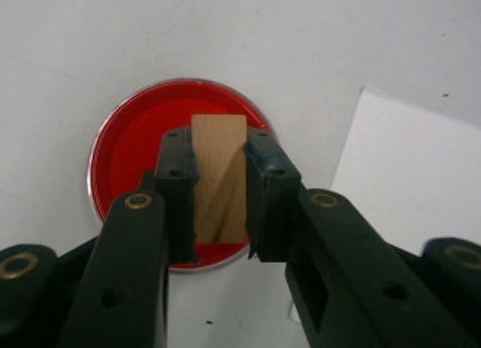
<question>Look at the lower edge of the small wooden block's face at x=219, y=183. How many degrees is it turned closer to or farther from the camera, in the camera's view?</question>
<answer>10 deg farther.</answer>
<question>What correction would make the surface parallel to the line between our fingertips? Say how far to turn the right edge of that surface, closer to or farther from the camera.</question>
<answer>Turn it 1 deg closer to the camera.</answer>
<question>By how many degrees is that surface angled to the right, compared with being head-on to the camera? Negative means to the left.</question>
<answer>4</answer>
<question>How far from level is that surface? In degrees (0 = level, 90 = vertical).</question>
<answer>16 deg.</answer>
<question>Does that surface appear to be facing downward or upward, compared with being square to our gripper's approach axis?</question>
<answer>Up.</answer>
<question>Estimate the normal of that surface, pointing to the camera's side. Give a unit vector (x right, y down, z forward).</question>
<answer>(0.14, 0.14, -0.98)</answer>
